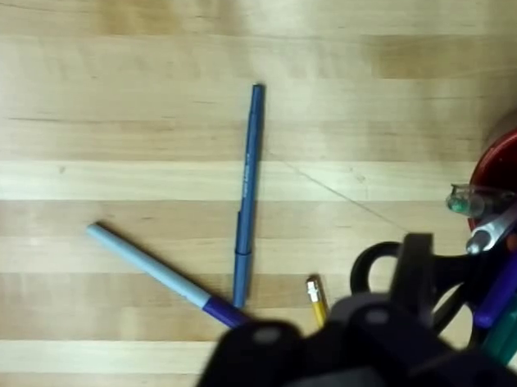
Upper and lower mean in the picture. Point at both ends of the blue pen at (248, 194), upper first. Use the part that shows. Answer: (258, 83) and (238, 307)
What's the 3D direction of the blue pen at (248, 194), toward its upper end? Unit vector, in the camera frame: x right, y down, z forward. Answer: (0.08, -0.94, -0.33)
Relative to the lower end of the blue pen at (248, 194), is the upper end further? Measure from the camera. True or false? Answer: false
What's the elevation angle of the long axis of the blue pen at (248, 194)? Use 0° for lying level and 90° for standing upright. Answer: 1°
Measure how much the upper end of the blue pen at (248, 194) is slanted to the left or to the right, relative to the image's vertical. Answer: right by 5°
